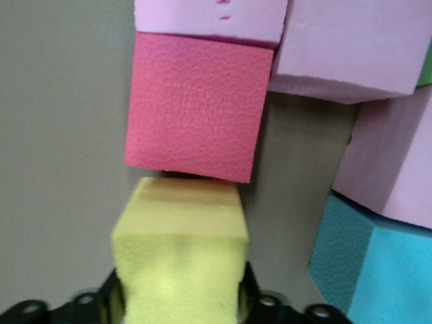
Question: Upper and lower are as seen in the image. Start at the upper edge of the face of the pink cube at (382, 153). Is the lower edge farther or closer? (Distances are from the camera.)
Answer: closer

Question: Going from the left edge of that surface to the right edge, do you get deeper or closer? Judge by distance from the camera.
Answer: closer

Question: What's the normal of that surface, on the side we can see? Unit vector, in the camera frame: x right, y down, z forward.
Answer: (-0.97, -0.24, -0.06)

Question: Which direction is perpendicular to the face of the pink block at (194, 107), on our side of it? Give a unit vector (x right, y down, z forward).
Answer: (0.01, 0.17, -0.99)

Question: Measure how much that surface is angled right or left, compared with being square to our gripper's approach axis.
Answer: 2° left

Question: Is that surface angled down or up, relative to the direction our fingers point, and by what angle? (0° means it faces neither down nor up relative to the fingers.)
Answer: 8° down

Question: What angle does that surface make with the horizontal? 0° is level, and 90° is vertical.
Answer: 1°

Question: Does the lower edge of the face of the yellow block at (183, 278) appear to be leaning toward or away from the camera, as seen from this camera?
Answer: away from the camera

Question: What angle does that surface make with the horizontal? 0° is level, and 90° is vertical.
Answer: 8°

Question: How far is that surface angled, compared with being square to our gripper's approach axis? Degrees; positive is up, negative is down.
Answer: -15

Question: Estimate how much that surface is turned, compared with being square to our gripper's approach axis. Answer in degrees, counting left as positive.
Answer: 1

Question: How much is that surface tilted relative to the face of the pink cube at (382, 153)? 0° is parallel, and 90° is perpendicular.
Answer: 87°

